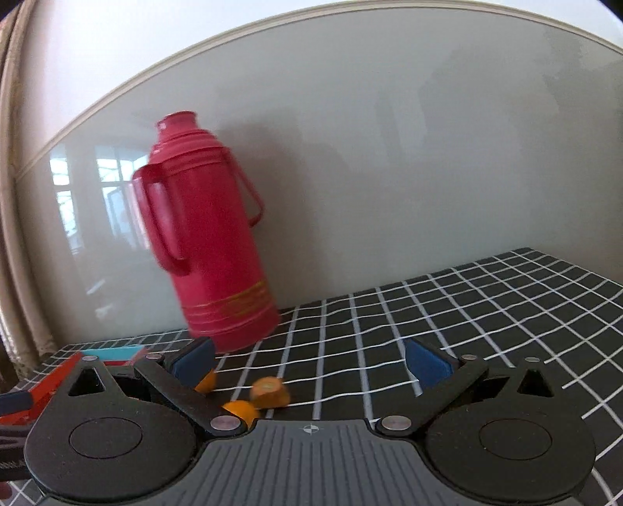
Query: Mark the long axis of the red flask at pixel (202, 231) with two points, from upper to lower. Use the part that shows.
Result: (170, 114) and (245, 346)
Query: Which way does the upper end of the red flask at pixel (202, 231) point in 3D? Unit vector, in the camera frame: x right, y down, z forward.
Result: [-0.27, -0.94, -0.20]
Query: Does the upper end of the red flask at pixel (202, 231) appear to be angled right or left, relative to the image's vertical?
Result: left
